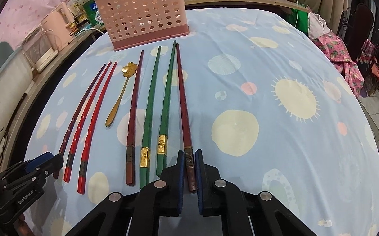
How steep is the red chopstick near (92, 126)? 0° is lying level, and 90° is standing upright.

0 degrees

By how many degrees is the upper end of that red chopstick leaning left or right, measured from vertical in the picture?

15 degrees right

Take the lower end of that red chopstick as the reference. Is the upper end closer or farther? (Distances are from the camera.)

Farther

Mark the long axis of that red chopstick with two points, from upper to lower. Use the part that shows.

(116, 61) and (81, 194)

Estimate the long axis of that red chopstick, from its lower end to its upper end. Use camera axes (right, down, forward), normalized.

(-0.11, -0.81, 0.58)

